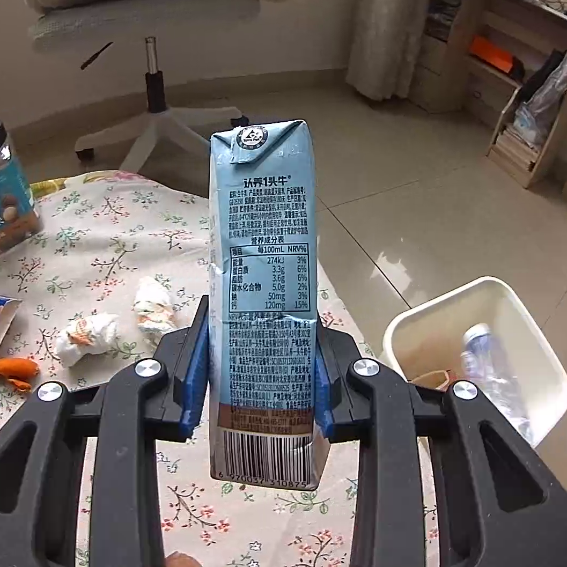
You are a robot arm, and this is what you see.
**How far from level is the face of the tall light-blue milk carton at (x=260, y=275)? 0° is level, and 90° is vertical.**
34 deg.

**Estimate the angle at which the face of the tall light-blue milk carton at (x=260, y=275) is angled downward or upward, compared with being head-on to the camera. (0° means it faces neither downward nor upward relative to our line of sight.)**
4 deg up.

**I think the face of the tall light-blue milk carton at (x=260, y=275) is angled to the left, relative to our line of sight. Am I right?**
Yes.

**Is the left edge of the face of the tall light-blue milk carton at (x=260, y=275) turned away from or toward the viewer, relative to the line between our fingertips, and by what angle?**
12 deg away.

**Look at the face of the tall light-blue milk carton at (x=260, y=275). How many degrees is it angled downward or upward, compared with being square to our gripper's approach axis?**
28 deg up.

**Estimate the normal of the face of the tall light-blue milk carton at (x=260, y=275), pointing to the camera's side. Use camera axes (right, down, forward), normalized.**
(-0.11, -0.05, -0.99)

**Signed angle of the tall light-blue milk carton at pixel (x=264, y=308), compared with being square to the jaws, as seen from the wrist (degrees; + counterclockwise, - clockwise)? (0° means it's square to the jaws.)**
1

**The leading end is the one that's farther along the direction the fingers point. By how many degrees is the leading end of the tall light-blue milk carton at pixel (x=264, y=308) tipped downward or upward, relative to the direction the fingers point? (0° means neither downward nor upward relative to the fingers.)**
61 deg up.

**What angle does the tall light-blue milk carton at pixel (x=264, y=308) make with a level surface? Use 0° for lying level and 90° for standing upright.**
31 deg.

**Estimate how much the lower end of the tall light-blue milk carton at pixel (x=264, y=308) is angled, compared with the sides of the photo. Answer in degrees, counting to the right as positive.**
1

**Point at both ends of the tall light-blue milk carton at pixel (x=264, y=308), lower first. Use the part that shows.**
(x=265, y=492) and (x=261, y=120)

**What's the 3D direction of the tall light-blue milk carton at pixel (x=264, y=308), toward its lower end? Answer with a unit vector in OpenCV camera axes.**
(0.02, 1.00, -0.06)

